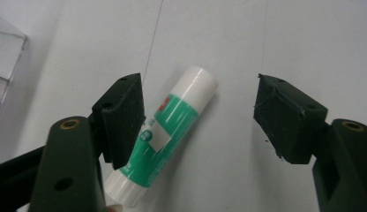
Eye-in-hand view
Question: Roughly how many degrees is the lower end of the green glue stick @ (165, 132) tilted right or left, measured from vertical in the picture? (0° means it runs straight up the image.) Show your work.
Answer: Ends: lower (117, 202); upper (206, 71)
Result: 34 degrees left

